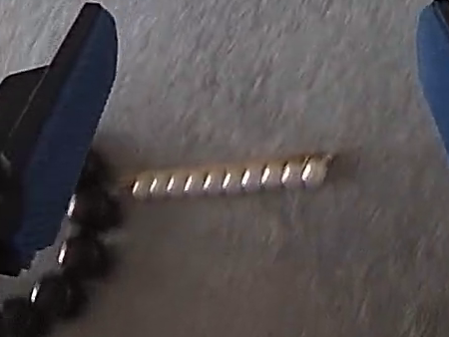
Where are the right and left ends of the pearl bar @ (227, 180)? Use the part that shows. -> (336, 165) and (119, 187)
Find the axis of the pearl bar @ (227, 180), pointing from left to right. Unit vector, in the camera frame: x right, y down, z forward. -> (0.91, -0.11, -0.40)
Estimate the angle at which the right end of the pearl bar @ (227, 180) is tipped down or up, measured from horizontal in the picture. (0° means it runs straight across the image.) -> 6 deg up
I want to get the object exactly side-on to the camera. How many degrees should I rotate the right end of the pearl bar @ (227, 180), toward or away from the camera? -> Turn it 24 deg away from the camera
